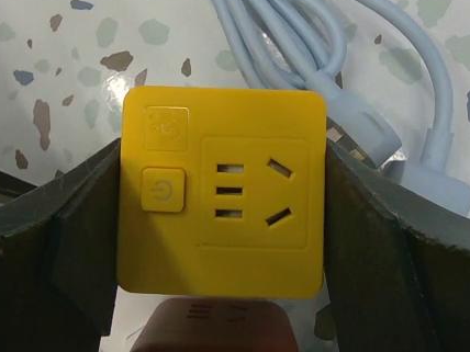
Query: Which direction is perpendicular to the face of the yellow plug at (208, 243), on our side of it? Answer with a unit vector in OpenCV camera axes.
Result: x=0.00, y=0.05, z=-1.00
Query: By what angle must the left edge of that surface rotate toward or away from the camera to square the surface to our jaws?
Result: turn it toward the camera by 1°
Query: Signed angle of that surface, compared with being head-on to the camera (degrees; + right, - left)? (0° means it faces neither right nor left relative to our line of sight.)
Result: -3
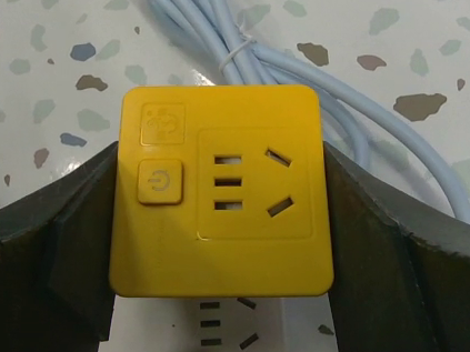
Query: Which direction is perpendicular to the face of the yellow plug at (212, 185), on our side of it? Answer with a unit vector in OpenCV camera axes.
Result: x=-0.03, y=-0.13, z=-0.99
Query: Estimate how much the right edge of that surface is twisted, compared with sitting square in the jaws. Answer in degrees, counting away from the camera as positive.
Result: -3
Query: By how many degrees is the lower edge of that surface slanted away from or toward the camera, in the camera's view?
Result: toward by 6°
